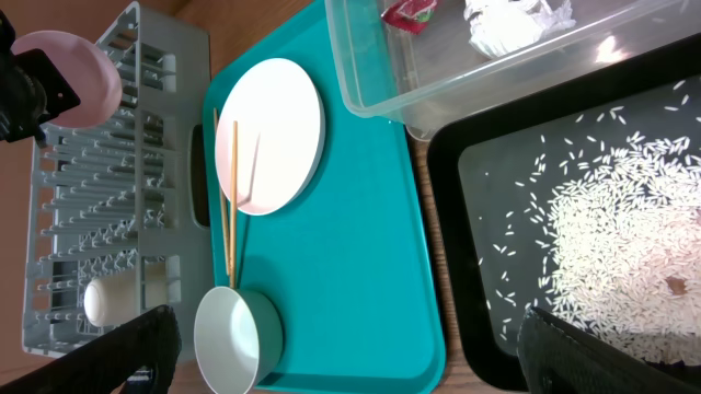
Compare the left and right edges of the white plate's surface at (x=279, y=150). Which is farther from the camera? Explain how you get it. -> Normal (right, down, forward): x=-0.59, y=-0.07, z=-0.80
Result: left
